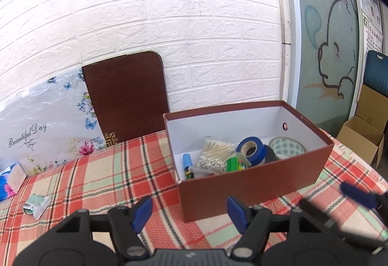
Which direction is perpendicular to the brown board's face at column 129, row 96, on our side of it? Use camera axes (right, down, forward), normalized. x=0.38, y=0.38, z=-0.84
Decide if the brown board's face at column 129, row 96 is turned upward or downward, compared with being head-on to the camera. Downward.
